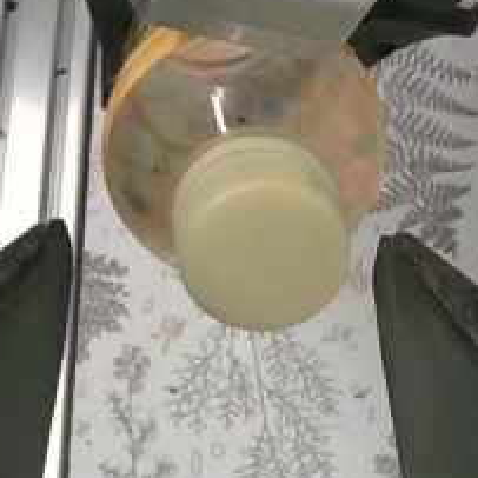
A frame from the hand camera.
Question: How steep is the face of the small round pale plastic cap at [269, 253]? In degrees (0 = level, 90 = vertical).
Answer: 40°

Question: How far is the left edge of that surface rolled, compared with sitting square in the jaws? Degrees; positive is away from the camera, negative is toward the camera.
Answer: -3

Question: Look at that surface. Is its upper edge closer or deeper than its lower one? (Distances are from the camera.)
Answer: closer

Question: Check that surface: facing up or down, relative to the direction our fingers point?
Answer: up

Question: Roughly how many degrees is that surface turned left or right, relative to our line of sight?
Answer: right by 6°

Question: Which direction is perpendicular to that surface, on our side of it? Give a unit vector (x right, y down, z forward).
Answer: (0.06, 0.43, -0.90)

